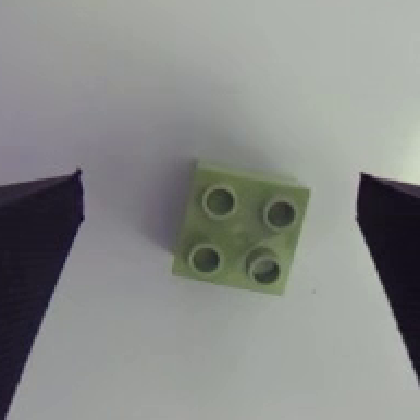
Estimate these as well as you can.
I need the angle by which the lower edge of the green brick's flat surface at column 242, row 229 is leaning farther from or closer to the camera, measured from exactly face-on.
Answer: farther by 17 degrees
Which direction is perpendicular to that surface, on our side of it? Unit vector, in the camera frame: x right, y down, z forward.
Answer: x=-0.08, y=0.25, z=-0.97
